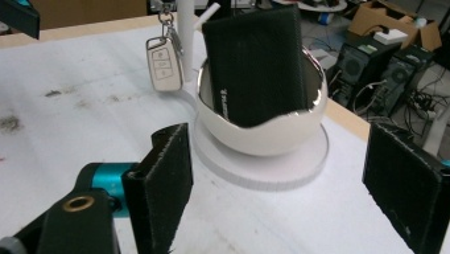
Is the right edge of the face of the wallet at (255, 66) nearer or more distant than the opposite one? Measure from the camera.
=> nearer
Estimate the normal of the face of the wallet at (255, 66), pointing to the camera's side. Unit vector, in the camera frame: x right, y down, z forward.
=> x=-0.42, y=0.06, z=-0.90
